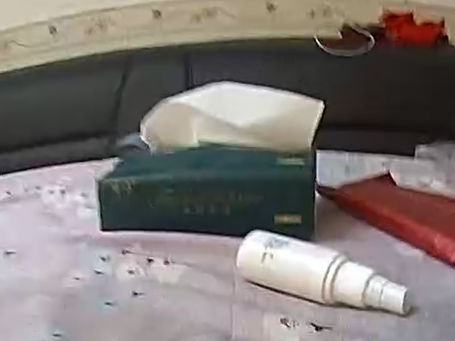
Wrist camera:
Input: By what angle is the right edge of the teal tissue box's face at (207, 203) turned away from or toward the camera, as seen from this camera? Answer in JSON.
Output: {"direction": "toward", "degrees": 11}
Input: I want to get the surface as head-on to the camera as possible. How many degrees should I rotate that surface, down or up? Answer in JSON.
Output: {"turn": "up", "degrees": 10}
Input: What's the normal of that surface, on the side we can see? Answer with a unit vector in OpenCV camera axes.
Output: [-0.15, 0.12, -0.98]
